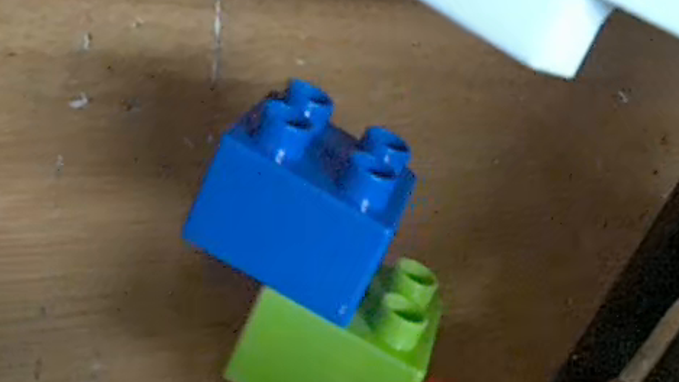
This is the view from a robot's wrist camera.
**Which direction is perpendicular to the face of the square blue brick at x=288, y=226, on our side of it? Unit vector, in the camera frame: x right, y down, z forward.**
[-0.16, 0.24, -0.96]

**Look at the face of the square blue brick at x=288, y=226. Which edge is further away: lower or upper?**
The lower edge

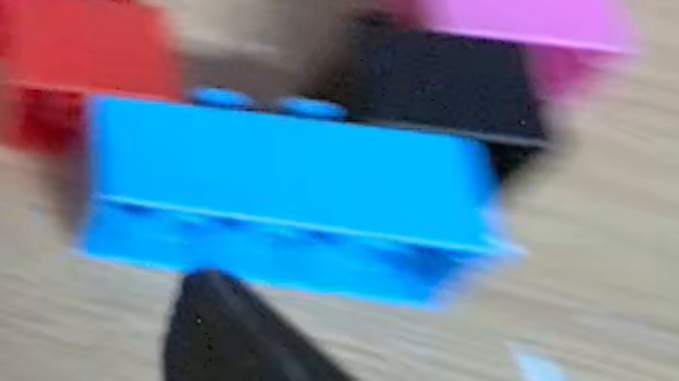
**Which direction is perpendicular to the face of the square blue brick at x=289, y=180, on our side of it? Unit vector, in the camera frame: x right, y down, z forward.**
[0.31, -0.35, -0.89]

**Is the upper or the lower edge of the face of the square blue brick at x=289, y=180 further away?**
The upper edge

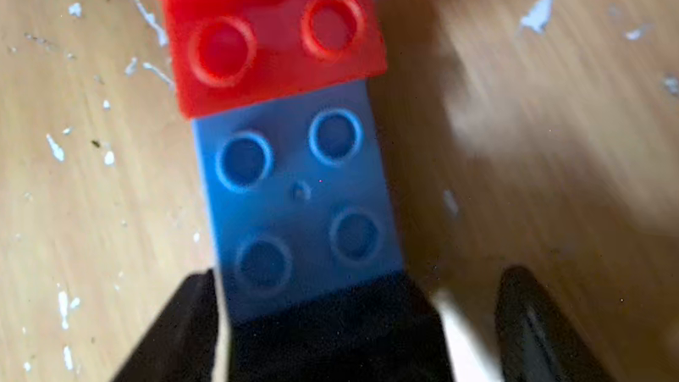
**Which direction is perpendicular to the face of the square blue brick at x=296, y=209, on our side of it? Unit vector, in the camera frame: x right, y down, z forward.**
[0.19, 0.25, -0.95]

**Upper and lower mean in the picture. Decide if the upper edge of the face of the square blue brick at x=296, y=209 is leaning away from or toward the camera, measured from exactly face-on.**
Toward the camera

